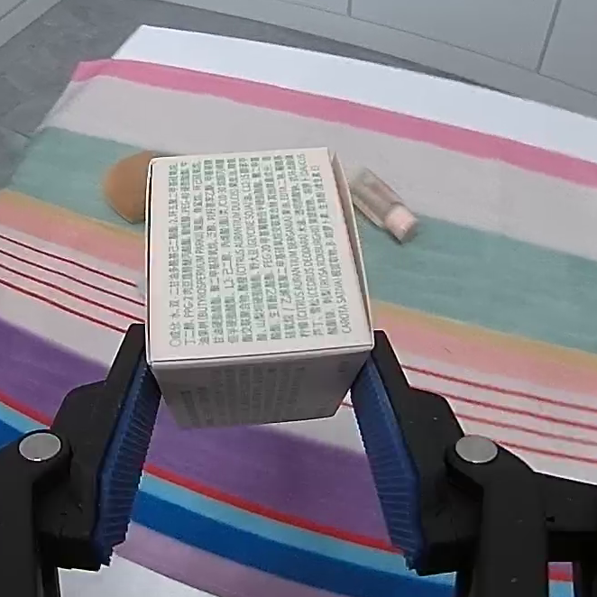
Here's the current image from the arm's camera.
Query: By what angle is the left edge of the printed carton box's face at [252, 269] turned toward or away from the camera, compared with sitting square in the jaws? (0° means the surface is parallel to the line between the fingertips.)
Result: 0°.
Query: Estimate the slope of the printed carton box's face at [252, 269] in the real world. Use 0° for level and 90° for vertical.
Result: 5°.
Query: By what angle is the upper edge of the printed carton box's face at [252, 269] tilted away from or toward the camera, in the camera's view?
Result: 29° away.
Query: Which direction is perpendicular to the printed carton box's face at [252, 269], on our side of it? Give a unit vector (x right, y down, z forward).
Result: x=0.08, y=-0.43, z=-0.90
